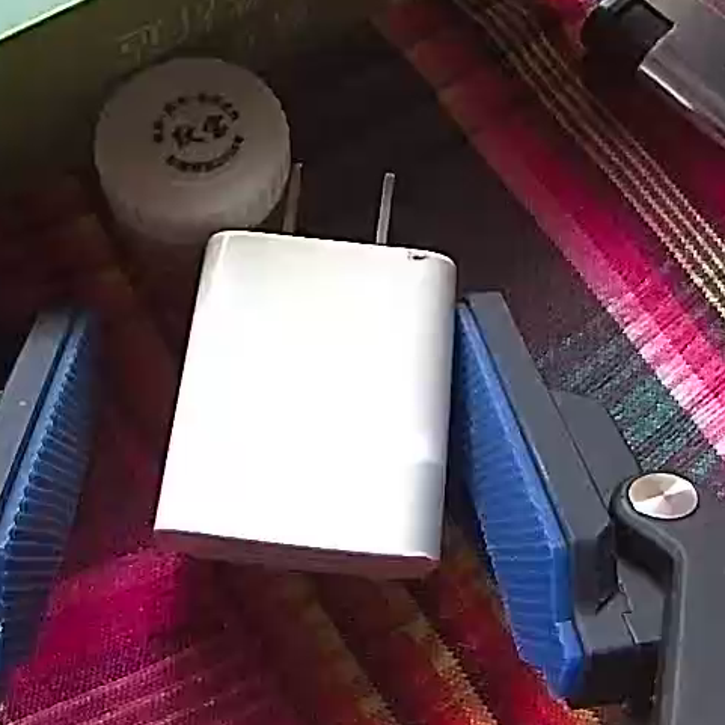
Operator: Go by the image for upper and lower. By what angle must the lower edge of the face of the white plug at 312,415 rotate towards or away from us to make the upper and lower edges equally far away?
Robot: turn it 16 deg away from us
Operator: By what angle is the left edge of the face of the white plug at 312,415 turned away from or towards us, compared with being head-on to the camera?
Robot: 1 deg towards
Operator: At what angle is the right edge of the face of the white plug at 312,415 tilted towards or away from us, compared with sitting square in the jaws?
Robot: 2 deg towards
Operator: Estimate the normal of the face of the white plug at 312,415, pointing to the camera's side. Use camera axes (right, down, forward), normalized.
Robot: x=0.07, y=-0.33, z=-0.94
